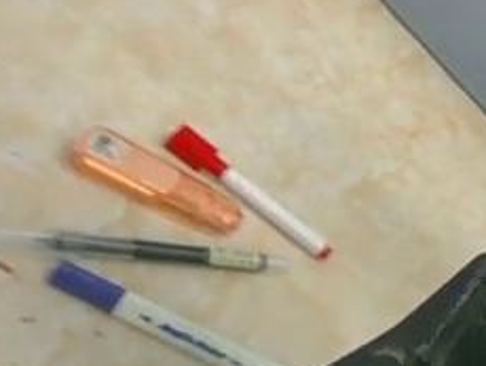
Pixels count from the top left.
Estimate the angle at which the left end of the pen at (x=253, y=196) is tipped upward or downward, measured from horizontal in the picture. 38 degrees up.
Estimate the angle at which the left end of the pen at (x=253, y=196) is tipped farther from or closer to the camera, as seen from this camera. 3 degrees farther.
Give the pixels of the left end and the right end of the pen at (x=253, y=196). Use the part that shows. (x=173, y=133) and (x=329, y=256)
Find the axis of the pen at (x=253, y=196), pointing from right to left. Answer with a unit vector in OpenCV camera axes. (-0.75, -0.65, 0.07)
